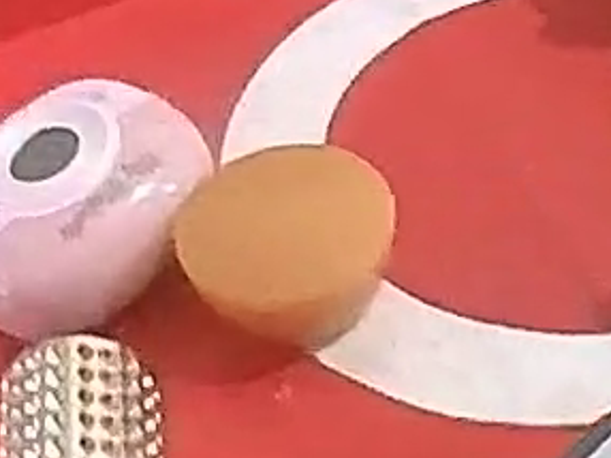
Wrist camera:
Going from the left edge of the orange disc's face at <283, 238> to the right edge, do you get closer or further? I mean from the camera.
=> closer
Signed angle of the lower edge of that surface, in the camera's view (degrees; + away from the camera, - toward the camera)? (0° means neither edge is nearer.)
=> -42
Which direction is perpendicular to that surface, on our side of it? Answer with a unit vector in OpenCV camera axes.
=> [-0.12, -0.67, -0.73]
